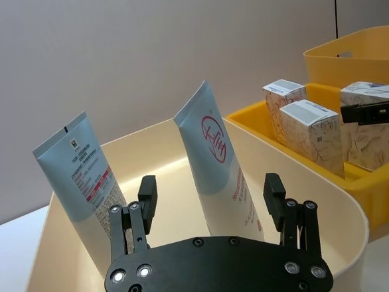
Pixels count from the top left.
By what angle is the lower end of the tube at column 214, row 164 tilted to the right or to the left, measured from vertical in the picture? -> 17° to the right
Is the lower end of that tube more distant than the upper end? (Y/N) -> Y
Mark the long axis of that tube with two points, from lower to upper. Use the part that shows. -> column 240, row 247 and column 190, row 86
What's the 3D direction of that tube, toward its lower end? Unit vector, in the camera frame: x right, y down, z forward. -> x=0.30, y=0.91, z=0.28
